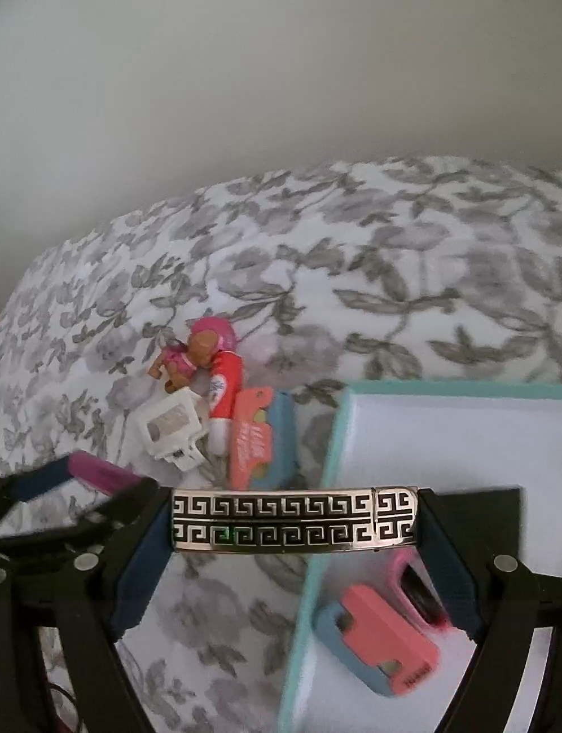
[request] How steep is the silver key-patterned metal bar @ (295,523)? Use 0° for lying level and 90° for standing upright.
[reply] 21 deg
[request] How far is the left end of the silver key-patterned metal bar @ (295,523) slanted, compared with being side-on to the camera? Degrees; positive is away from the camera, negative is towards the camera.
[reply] -3
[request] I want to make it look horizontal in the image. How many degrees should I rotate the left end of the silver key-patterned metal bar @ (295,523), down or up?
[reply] Turn it 2 deg up
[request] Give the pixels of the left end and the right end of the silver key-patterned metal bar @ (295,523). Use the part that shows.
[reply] (171,521) and (419,514)
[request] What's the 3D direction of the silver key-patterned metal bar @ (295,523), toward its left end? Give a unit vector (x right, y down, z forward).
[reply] x=-1.00, y=0.01, z=-0.01
